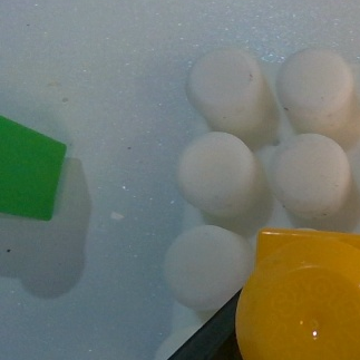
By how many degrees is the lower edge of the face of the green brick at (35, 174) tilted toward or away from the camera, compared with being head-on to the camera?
7° away from the camera
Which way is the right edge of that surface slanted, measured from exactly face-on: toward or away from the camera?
away from the camera
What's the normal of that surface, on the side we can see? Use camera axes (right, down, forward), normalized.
[0.92, 0.08, -0.38]
